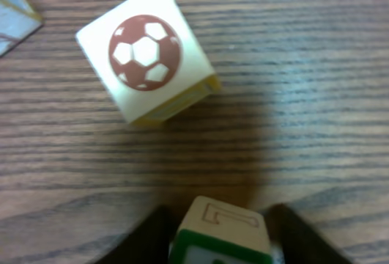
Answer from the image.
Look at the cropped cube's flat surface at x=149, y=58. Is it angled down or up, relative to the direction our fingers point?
up

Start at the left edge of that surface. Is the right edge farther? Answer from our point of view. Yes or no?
no

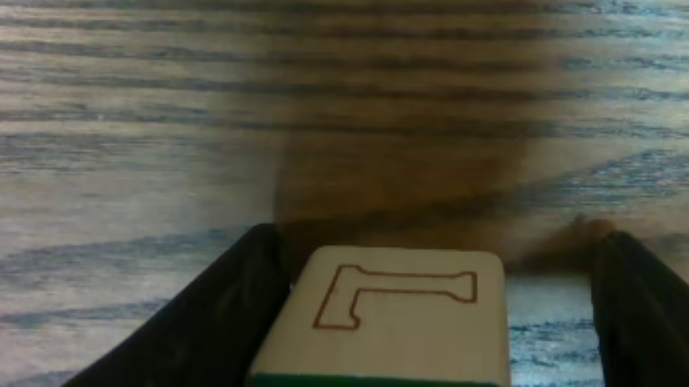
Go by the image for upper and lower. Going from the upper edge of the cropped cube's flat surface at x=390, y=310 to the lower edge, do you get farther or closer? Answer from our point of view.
closer

